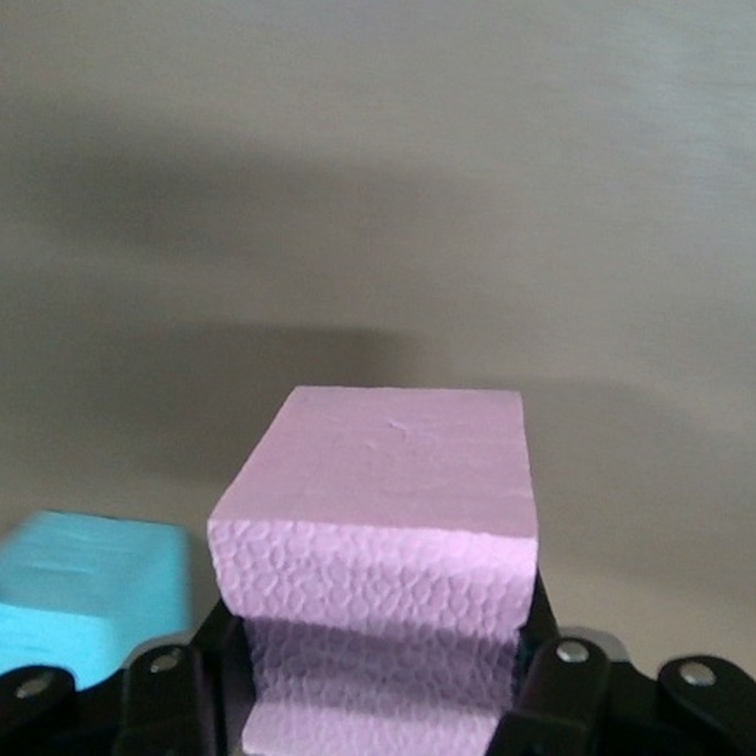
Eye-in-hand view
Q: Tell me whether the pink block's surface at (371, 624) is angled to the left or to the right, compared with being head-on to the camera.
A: Left.
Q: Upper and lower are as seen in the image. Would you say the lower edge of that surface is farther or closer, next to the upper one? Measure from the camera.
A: Farther.
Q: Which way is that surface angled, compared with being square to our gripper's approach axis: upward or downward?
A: Down.
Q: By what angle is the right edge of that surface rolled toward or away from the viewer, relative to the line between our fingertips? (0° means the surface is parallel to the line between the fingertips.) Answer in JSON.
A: {"direction": "toward", "degrees": 5}
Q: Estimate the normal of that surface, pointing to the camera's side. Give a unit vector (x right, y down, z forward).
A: x=-0.16, y=0.36, z=-0.92
